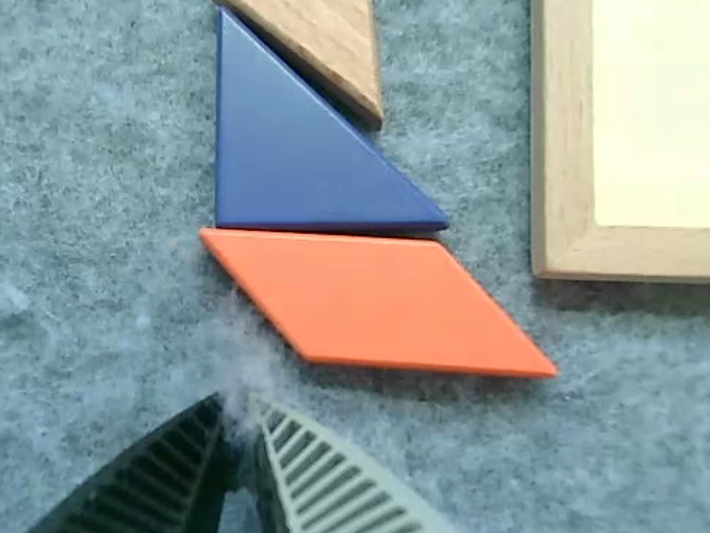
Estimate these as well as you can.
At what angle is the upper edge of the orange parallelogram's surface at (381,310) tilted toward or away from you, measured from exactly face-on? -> 7 degrees away
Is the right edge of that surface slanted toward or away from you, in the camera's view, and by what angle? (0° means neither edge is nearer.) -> 6 degrees away
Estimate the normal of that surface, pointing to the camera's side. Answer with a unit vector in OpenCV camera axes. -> (0.06, -0.18, -0.98)
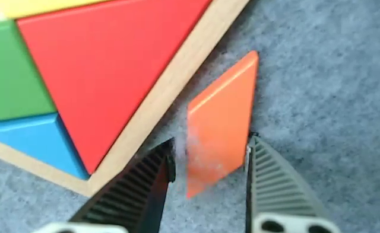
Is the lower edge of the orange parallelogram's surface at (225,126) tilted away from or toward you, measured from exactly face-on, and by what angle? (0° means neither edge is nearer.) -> 30 degrees away
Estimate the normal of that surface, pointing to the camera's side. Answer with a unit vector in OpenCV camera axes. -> (-0.07, 0.47, -0.88)
